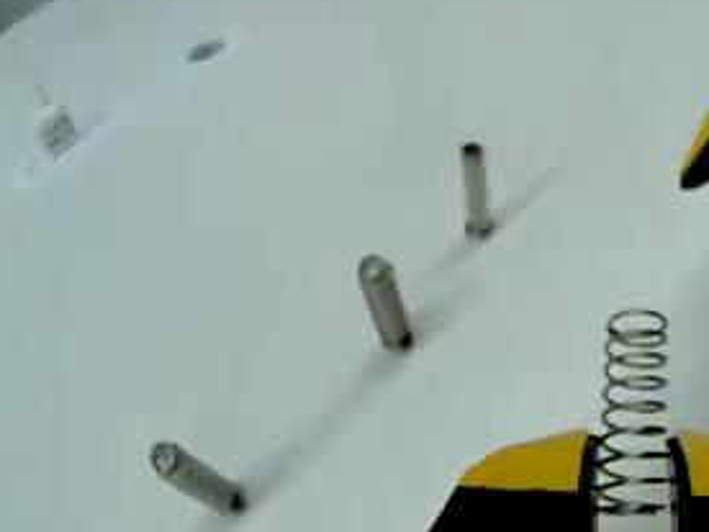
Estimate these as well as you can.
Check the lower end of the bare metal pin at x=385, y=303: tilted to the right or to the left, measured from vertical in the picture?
Right.
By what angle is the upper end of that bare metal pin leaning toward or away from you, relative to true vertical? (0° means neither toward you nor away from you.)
1 degree away.
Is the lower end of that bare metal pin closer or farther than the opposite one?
Farther.
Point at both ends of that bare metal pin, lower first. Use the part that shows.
x=402, y=350 and x=369, y=256
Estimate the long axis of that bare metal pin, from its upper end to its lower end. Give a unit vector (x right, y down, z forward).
[0.22, 0.63, 0.74]
